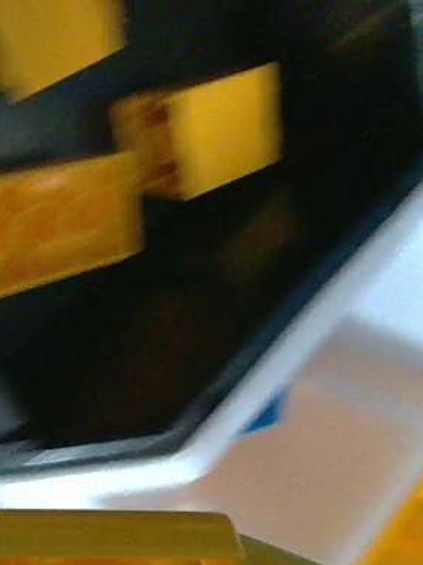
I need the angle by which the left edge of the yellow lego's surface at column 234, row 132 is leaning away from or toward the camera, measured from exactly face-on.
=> 45 degrees toward.
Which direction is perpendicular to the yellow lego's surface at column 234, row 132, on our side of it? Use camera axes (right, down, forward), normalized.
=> [0.68, 0.22, -0.70]
